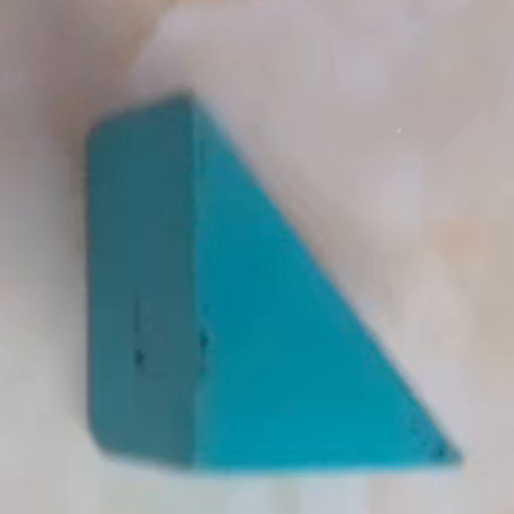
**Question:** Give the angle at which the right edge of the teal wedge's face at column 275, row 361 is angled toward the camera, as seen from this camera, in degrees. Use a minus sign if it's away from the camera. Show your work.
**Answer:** Normal (right, down, forward): x=0.53, y=-0.05, z=-0.85
Result: -32

